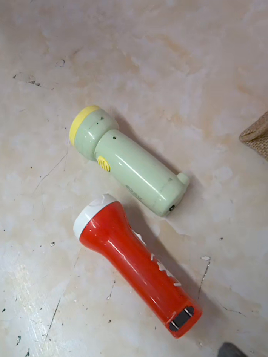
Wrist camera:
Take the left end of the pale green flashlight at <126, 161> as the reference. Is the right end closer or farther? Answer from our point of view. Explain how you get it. Ends: right <177, 205>; left <75, 117>
Axis, left to right (right, down, forward): x=0.74, y=0.61, z=-0.29
Result: Closer
